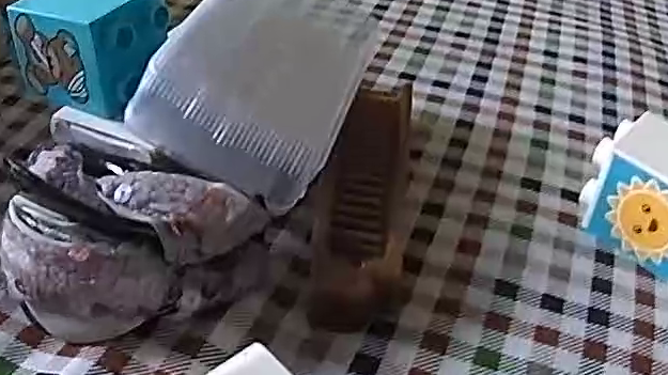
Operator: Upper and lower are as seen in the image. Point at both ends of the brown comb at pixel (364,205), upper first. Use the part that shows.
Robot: (383,78) and (343,331)
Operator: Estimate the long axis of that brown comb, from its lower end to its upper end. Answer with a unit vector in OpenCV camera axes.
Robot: (0.14, -0.62, 0.77)
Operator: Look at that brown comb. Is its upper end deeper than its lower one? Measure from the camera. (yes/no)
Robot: yes
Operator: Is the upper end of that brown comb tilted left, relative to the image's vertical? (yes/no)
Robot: no
